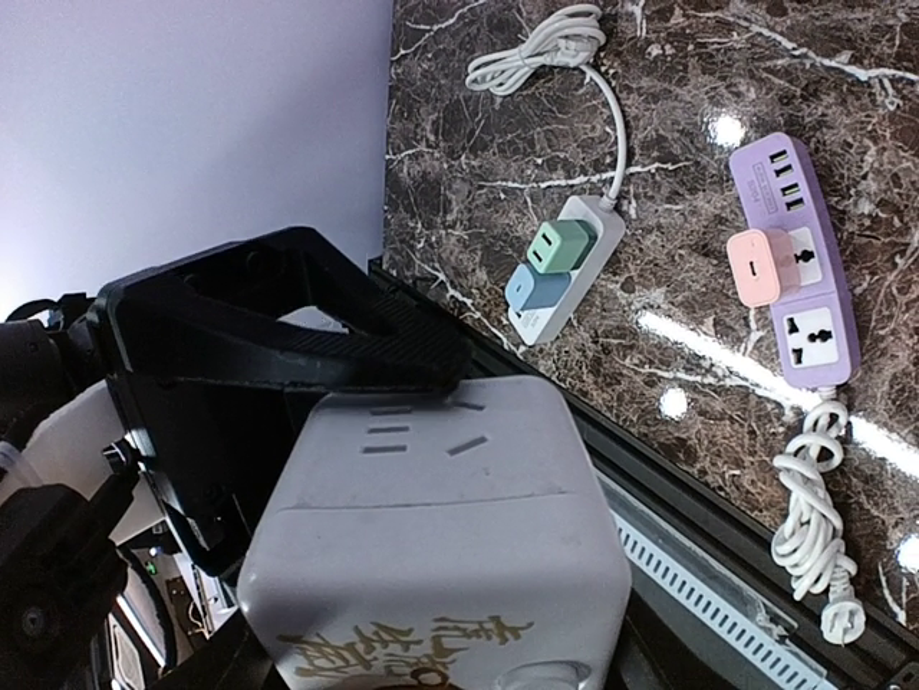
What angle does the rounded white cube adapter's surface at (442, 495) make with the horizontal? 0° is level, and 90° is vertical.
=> 85 degrees
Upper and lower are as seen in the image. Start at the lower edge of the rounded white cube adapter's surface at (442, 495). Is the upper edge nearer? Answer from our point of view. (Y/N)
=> N
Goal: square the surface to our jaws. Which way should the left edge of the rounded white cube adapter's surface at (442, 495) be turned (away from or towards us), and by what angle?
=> turn it towards us by 3 degrees
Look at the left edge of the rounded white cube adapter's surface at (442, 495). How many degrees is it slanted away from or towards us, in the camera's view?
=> away from us by 5 degrees
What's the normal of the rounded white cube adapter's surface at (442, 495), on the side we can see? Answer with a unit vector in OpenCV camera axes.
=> x=-0.04, y=-0.91, z=-0.41
